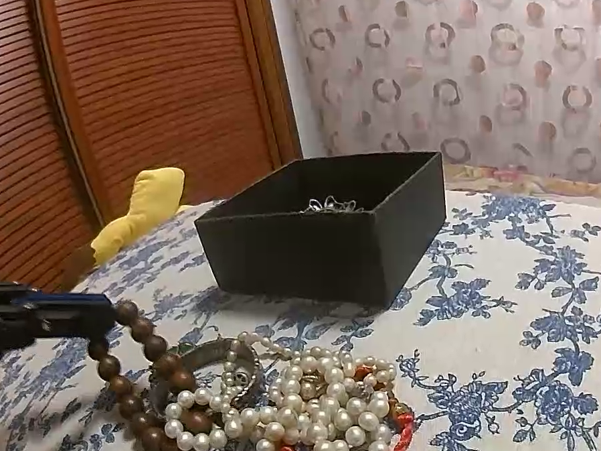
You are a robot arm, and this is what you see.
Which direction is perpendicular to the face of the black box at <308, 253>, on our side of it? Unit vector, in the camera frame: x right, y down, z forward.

[-0.51, 0.44, -0.74]

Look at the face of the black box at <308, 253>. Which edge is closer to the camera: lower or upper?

upper

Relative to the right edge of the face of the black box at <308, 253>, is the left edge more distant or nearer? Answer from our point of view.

more distant

